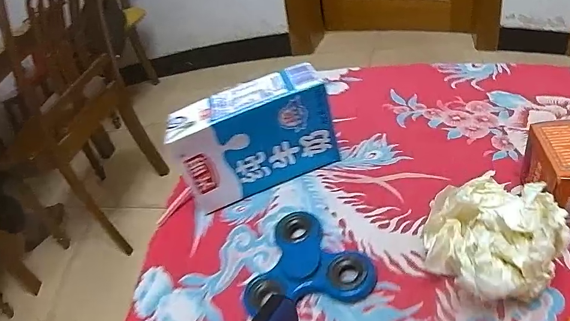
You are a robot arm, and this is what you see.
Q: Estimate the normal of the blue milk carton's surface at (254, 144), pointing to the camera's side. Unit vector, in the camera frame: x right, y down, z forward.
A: (0.22, 0.55, -0.81)
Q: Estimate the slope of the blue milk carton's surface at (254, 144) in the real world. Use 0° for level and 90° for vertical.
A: 89 deg
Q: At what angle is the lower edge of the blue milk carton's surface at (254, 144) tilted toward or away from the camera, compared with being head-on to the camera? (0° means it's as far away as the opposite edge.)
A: 31 deg away
